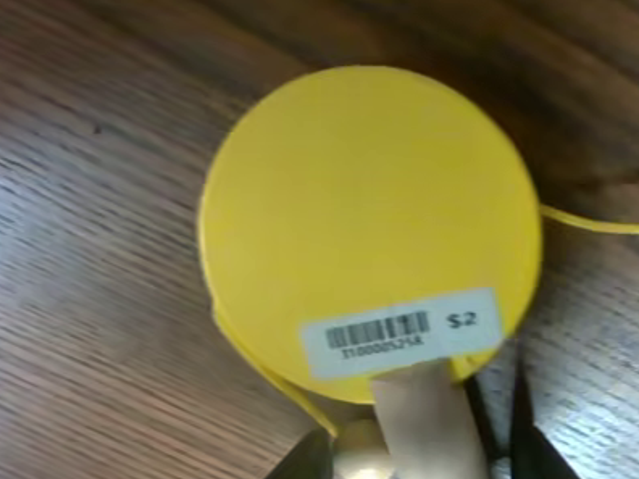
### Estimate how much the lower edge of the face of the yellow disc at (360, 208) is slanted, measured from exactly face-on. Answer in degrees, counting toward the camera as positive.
-8

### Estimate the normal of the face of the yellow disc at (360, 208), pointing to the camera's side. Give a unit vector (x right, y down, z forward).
x=-0.18, y=0.20, z=-0.96

